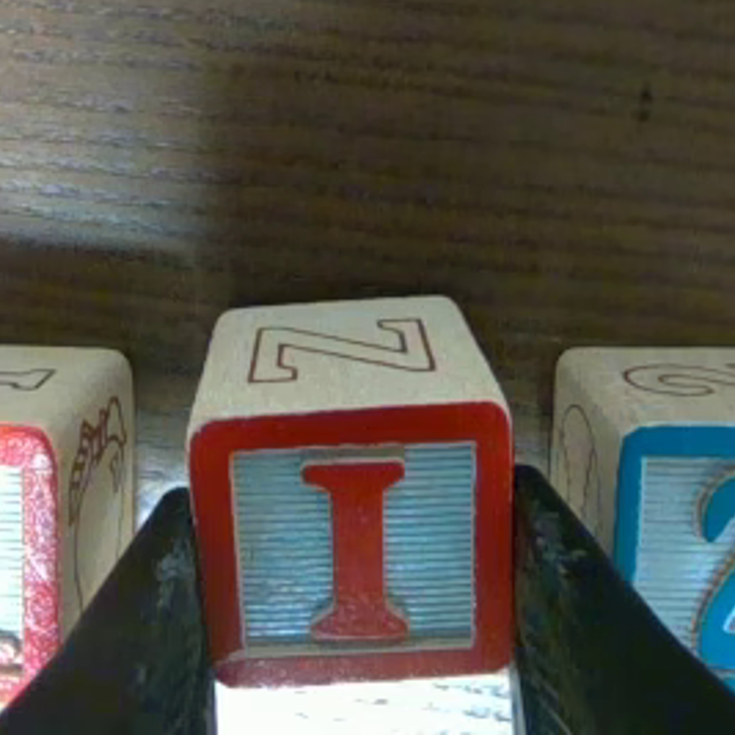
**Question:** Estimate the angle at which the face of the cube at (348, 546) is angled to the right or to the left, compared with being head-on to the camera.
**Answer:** To the right by 3 deg.

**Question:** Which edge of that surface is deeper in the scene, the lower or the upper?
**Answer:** The lower edge.

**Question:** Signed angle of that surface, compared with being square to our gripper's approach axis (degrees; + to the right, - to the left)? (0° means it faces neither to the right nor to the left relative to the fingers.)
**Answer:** 2

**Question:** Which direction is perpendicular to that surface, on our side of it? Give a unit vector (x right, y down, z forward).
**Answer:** (0.07, 0.31, -0.95)

